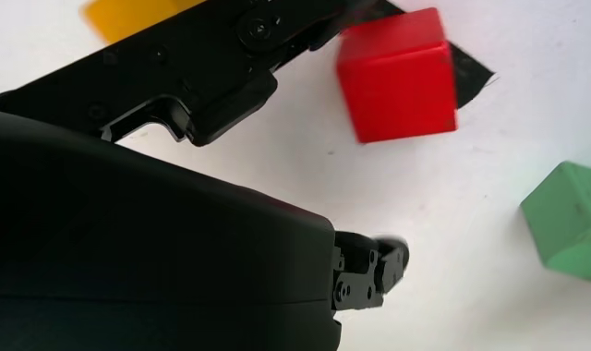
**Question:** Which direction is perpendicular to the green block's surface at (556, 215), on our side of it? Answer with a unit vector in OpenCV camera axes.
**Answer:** (-0.97, -0.25, -0.01)

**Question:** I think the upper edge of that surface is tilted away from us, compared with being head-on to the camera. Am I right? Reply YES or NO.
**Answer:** YES

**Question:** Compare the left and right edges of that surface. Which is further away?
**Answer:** left

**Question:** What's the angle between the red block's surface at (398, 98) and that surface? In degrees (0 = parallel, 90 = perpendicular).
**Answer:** 87 degrees

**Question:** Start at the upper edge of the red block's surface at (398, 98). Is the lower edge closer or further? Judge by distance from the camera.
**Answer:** further

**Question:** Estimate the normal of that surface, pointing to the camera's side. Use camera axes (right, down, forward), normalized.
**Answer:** (-0.23, 0.73, -0.64)

